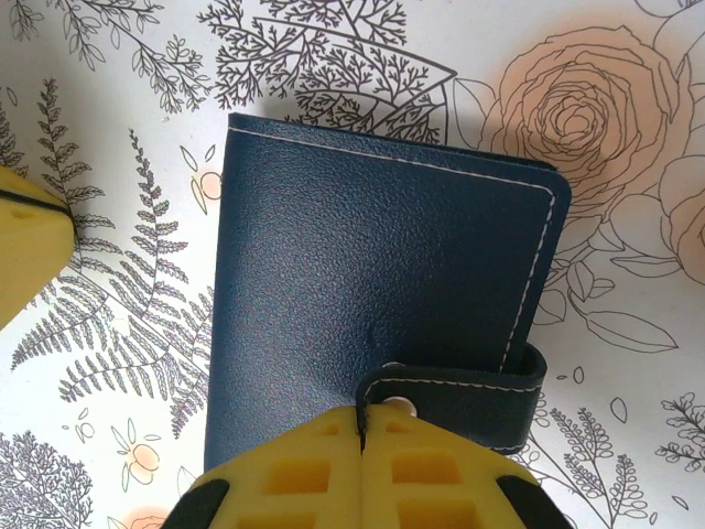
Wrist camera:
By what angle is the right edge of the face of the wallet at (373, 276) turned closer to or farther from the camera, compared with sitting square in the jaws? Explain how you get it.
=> Normal (right, down, forward): x=-0.24, y=0.25, z=-0.94
Line between the fingertips: x=1.00, y=-0.02, z=-0.01
Result: Closer to the camera by 14°.
